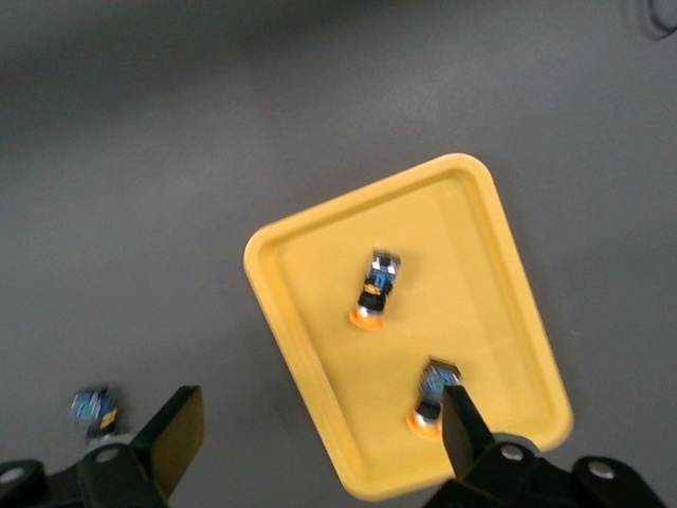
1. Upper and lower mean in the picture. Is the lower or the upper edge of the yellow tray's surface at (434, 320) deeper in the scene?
the lower edge
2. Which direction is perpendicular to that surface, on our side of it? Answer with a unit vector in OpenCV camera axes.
(-0.09, 0.18, -0.98)
